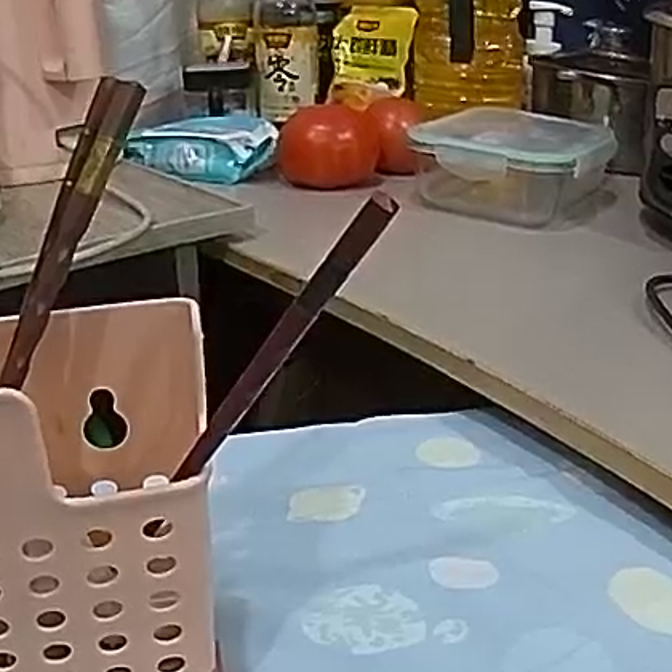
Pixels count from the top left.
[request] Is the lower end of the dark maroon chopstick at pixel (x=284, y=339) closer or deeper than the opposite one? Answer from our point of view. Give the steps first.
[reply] Ends: lower (x=179, y=483); upper (x=390, y=197)
Axis, upper to lower (right, down, forward): x=-0.52, y=0.67, z=0.52
Result: deeper
